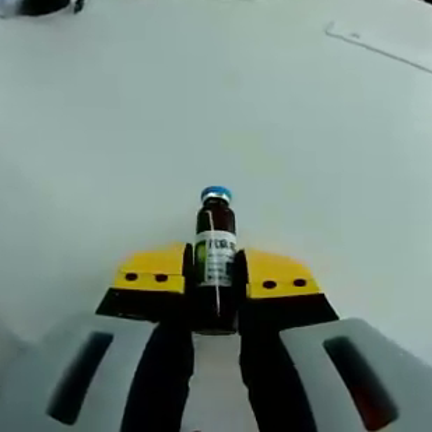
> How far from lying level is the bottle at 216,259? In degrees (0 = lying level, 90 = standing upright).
3 degrees
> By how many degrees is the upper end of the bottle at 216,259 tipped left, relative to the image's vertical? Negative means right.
-1
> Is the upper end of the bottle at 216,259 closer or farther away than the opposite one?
farther away
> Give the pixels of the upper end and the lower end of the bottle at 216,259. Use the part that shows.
217,186 and 215,332
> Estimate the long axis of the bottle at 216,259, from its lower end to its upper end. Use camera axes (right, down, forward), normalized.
[0.02, -0.83, 0.55]
